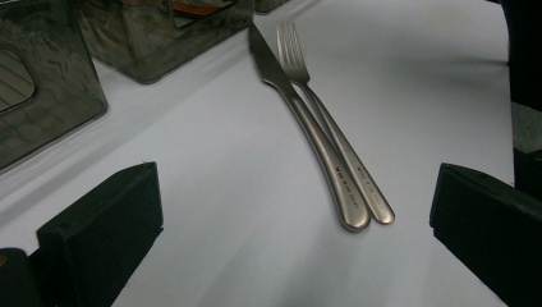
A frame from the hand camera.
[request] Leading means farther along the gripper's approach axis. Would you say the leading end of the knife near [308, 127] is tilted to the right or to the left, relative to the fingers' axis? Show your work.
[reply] Ends: upper [246, 27]; lower [369, 226]
Axis, lower to upper (right, down, forward): [-0.34, -0.73, 0.59]
Fingers: [0.00, -0.30, 0.95]
Result: to the left
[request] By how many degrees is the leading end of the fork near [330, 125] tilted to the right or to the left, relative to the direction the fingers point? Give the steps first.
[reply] Ends: upper [272, 29]; lower [389, 223]
Axis, lower to upper (right, down, forward): [-0.29, -0.75, 0.60]
Fingers: [0.00, -0.30, 0.95]
Result: to the left by 20 deg
